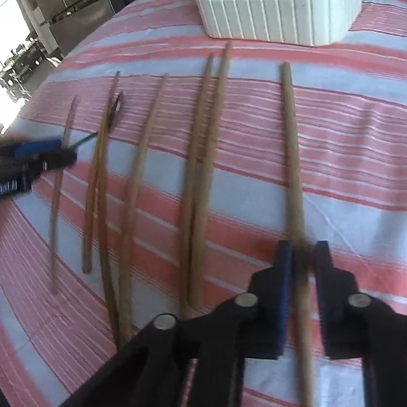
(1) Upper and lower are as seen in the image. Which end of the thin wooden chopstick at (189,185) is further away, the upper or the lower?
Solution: The upper end.
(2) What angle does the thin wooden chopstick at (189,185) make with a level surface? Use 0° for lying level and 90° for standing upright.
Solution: 0°.
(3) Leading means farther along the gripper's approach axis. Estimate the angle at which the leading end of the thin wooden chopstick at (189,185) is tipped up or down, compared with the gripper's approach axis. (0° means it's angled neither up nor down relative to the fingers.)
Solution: Up by 43°.
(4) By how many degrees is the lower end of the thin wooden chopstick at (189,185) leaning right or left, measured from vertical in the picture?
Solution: Left by 6°.
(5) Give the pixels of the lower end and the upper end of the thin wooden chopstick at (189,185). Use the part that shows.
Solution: (185,318) and (212,54)
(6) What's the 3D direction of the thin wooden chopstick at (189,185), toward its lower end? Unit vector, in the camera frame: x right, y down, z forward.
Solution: (-0.06, 0.89, -0.45)
